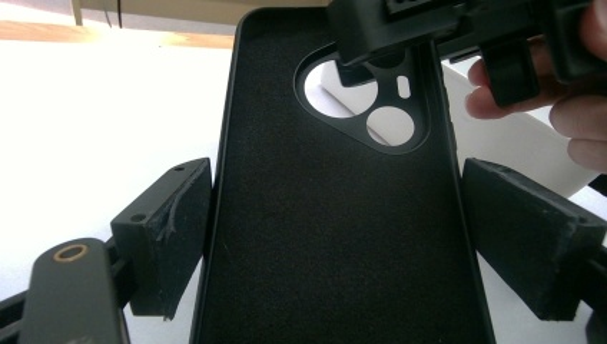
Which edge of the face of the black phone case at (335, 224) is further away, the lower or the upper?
upper
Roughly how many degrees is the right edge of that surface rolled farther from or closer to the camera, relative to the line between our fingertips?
1 deg closer
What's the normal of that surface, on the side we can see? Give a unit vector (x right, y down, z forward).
(-0.01, -0.41, -0.91)
